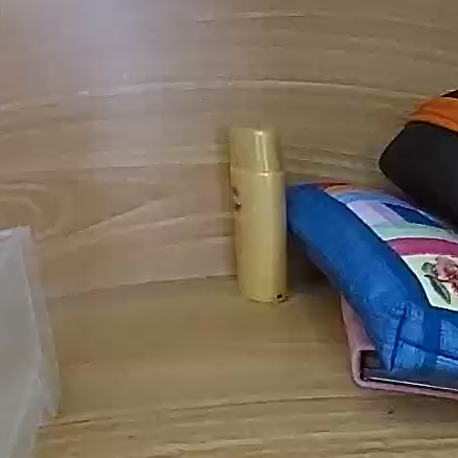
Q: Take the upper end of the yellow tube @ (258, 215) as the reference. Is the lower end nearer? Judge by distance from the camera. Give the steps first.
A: Ends: lower (264, 303); upper (250, 127)
Axis, upper to lower (right, down, forward): [0.06, 0.96, 0.27]
Result: No.
